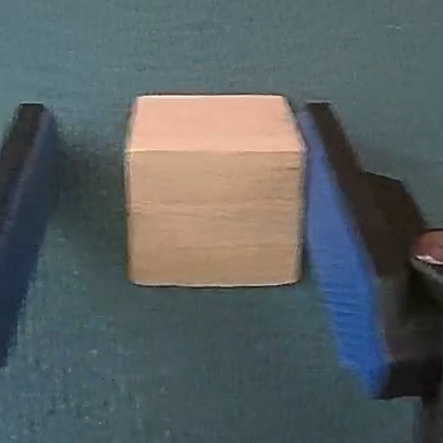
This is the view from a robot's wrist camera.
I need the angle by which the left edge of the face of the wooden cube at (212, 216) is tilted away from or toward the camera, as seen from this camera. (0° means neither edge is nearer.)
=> 0°
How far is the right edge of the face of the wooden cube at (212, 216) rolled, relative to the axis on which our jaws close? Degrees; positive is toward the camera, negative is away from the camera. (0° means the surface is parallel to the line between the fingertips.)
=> 4
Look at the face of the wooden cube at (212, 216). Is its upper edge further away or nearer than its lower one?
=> nearer
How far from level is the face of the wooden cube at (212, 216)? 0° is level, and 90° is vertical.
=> 45°
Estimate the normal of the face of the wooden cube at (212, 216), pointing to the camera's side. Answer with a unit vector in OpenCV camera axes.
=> [0.01, 0.52, -0.86]
